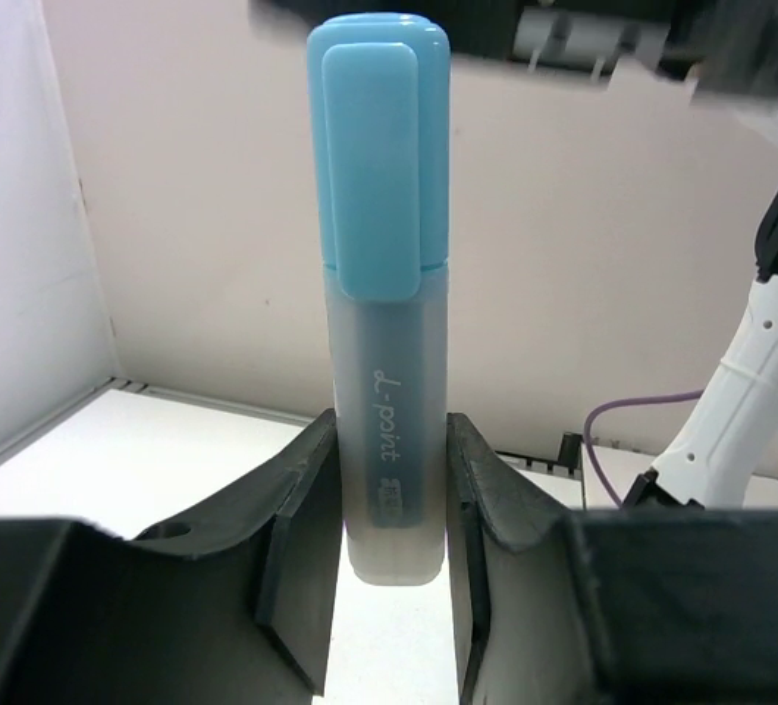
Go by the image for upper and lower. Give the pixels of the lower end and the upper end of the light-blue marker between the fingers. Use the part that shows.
[395, 585] and [371, 14]
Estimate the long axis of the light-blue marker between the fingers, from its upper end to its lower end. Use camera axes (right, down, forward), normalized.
x=0.03, y=0.90, z=0.44
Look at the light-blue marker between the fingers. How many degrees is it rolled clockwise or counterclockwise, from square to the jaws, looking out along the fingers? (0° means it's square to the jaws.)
0 degrees
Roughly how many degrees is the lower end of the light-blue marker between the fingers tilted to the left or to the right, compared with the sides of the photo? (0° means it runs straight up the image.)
2 degrees to the right
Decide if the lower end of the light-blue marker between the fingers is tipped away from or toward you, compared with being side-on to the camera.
Away from me
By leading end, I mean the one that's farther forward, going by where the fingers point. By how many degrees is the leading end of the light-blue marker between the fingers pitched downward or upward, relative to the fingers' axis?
66 degrees upward
